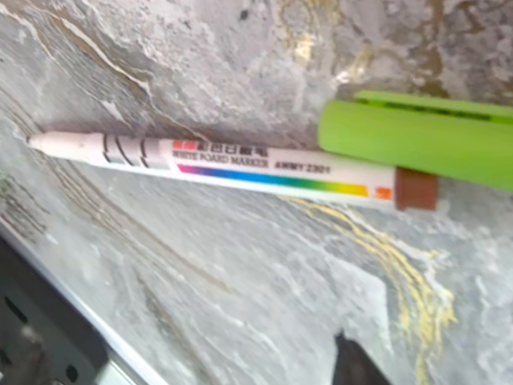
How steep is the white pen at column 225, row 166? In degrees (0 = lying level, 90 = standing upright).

1 degree.

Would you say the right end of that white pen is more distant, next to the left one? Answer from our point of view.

No.

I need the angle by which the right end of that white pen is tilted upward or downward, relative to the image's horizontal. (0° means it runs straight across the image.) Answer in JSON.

{"direction": "down", "degrees": 8}

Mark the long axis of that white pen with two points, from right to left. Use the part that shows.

column 437, row 194 and column 28, row 139

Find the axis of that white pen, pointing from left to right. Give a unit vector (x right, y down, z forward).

[0.89, 0.12, -0.43]

